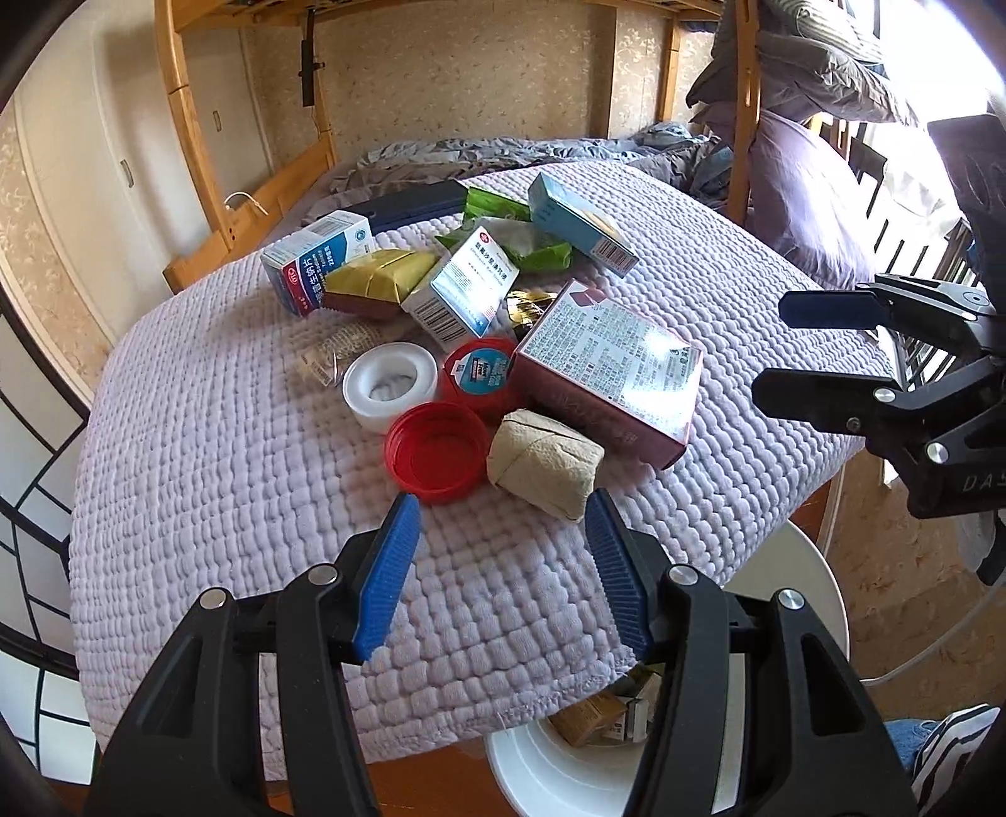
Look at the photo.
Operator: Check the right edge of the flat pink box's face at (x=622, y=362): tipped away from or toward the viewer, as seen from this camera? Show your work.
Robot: Normal (right, down, forward): [0.22, -0.58, -0.78]
Result: away
